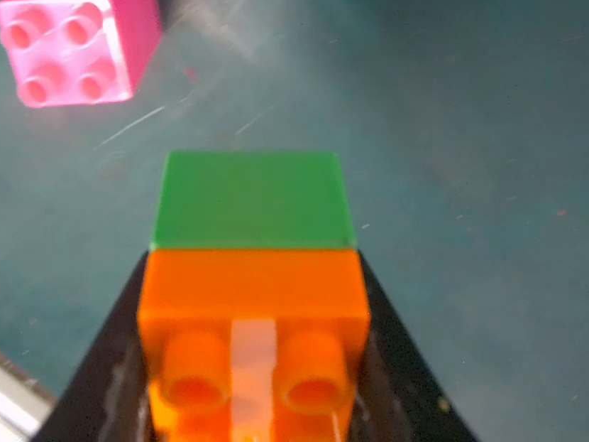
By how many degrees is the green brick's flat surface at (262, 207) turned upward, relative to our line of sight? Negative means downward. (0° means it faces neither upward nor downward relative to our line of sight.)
33
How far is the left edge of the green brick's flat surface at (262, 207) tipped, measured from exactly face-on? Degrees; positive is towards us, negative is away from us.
7
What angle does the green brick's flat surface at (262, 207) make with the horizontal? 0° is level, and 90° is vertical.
76 degrees
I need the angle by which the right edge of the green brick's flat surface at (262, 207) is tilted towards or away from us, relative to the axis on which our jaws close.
away by 3 degrees
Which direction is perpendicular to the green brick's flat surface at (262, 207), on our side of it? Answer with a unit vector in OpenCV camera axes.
x=0.14, y=-0.53, z=-0.84
